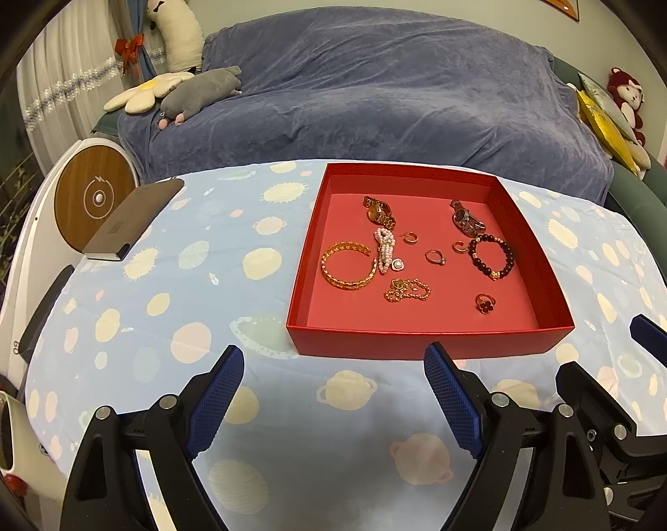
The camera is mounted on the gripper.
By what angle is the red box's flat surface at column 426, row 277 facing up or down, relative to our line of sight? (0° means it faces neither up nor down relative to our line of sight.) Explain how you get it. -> Normal (right, down, forward): [-0.07, -0.66, -0.75]
Result: 40° up.
